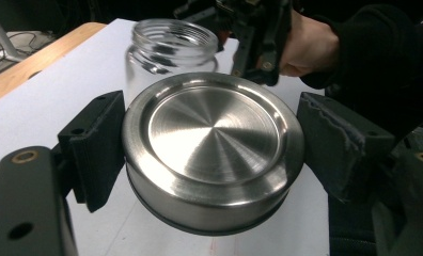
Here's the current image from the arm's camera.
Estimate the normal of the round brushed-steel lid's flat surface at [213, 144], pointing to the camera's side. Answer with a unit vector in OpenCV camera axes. (0.11, -0.65, -0.76)
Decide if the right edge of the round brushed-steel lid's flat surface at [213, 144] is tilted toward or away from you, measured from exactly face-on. away
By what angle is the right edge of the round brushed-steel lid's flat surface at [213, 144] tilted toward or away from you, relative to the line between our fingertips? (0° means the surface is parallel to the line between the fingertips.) away by 4 degrees
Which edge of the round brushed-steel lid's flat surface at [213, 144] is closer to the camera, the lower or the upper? lower
